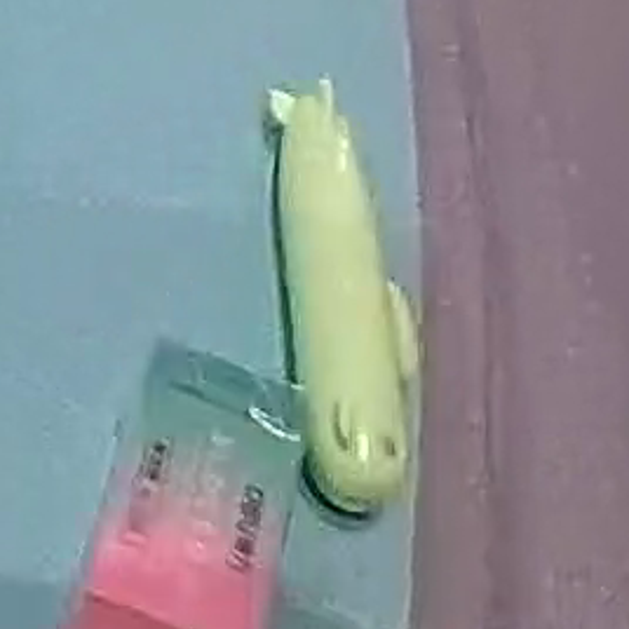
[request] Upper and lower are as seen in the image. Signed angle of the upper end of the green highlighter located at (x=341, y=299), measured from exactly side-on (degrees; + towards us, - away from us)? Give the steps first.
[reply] Ends: upper (x=302, y=85); lower (x=367, y=515)
Axis, lower to upper (right, down, forward): (-0.07, -0.74, 0.67)
Result: -43
